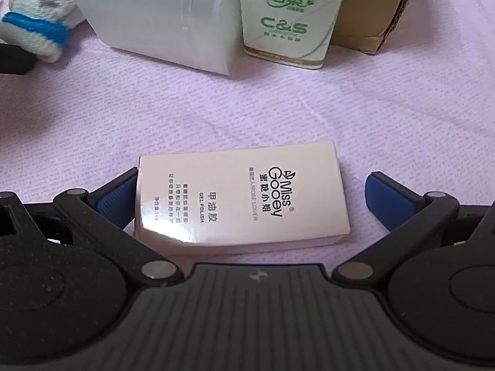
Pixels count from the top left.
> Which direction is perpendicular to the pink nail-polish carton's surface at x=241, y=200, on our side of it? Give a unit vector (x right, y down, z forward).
x=-0.03, y=-0.24, z=-0.97
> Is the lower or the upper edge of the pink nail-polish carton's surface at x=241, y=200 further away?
the upper edge
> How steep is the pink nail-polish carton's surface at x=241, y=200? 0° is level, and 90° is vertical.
2°
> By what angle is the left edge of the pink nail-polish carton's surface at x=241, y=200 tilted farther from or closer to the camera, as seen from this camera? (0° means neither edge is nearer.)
farther from the camera by 3°
